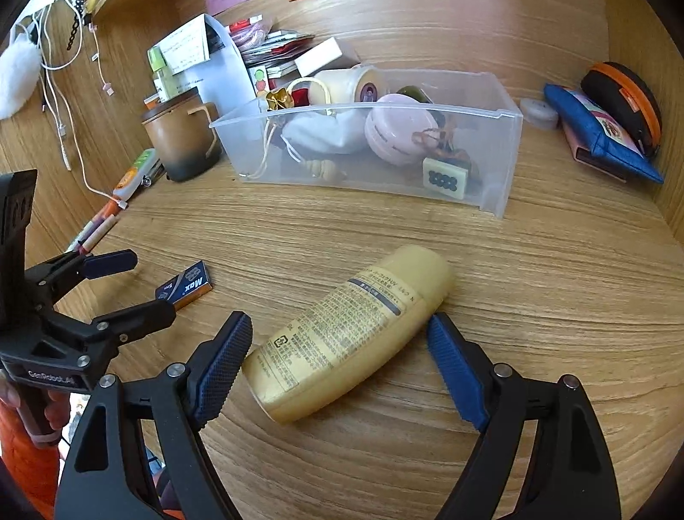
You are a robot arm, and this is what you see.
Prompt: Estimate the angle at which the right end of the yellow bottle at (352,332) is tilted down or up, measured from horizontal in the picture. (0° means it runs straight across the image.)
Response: up by 40°

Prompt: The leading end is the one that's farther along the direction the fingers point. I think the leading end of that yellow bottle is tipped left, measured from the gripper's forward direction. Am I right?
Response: no

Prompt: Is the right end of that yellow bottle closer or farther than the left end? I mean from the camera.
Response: farther

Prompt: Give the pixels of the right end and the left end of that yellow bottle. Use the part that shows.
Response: (440,252) and (258,404)

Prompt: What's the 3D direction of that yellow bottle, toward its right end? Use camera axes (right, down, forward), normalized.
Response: (0.76, -0.56, 0.33)

